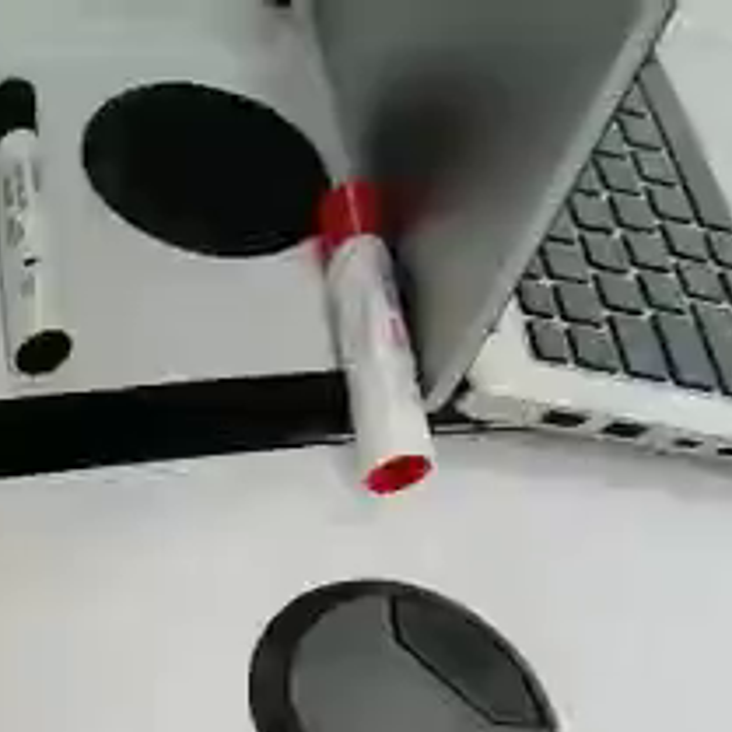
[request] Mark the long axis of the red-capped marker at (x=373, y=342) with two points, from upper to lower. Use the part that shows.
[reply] (x=339, y=186) and (x=402, y=489)
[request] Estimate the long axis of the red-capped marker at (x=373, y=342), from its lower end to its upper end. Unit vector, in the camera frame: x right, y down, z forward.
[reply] (-0.22, -0.72, 0.66)
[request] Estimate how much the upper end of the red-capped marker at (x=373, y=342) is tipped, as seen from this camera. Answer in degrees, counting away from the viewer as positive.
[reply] 43
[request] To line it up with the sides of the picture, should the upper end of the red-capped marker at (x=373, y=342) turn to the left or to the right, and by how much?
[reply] turn it 12 degrees to the right
